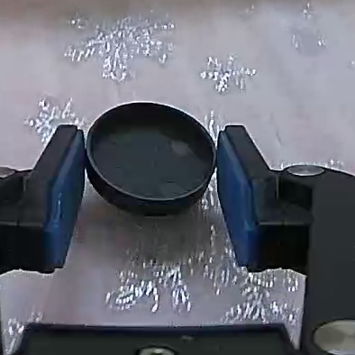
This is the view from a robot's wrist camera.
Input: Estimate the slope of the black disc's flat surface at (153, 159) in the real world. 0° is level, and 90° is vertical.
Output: 11 degrees
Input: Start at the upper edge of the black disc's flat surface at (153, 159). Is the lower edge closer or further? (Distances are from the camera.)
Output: closer
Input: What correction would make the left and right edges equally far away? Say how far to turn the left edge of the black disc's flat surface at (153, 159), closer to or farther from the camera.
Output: turn it farther from the camera by 7 degrees
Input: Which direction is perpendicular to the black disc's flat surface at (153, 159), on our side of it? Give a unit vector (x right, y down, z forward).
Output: x=0.14, y=-0.47, z=-0.87
